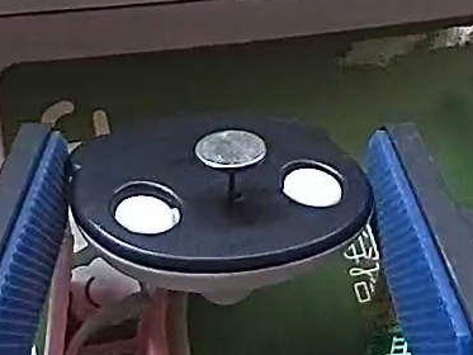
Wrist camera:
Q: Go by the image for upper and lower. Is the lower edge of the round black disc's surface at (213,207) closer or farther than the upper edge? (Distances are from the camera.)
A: closer
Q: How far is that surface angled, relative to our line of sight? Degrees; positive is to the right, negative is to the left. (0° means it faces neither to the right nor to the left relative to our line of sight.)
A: -2
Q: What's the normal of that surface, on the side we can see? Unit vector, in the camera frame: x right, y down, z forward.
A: (0.00, -0.72, -0.69)
